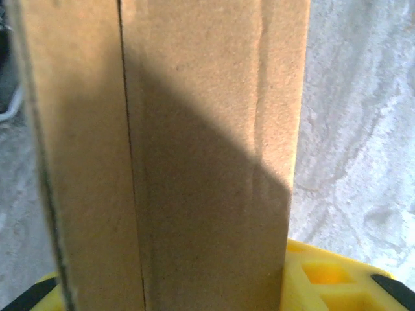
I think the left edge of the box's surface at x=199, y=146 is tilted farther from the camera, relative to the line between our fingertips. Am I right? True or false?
false

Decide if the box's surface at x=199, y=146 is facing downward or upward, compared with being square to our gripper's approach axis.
up

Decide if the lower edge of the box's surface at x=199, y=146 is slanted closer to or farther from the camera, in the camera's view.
farther

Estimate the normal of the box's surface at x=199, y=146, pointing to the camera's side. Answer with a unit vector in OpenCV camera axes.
x=0.13, y=0.25, z=-0.96

